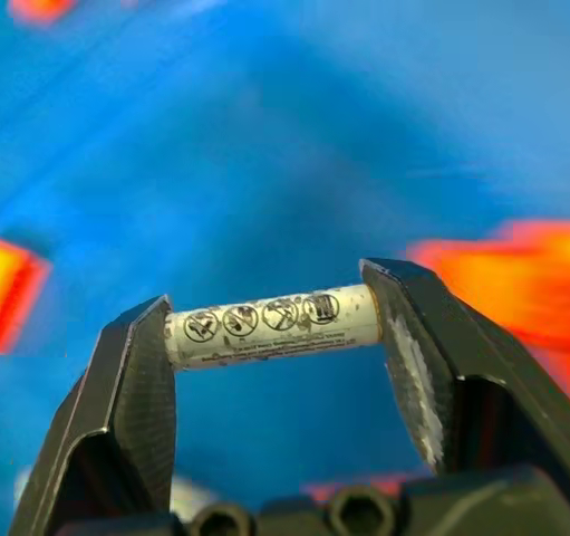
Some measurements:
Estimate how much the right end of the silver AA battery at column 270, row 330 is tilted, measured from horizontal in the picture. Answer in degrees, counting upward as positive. 9
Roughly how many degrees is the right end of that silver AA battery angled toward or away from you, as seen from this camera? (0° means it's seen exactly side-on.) 2° away
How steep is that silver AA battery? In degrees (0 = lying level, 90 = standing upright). 4°
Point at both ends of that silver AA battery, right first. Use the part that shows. column 377, row 311 and column 166, row 347
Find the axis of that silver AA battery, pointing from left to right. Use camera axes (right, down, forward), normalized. x=0.98, y=-0.17, z=0.08
